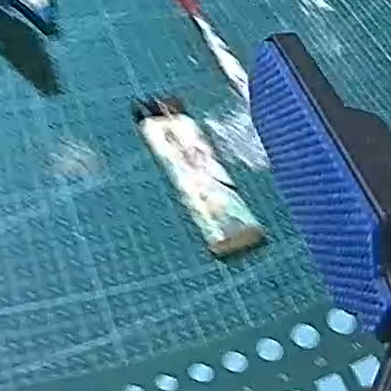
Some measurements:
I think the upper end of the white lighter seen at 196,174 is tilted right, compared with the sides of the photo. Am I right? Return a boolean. false
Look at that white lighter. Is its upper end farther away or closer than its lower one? farther away
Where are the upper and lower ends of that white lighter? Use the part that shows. 146,94 and 246,254
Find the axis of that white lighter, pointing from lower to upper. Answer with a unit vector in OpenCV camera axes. x=-0.47, y=-0.77, z=0.43
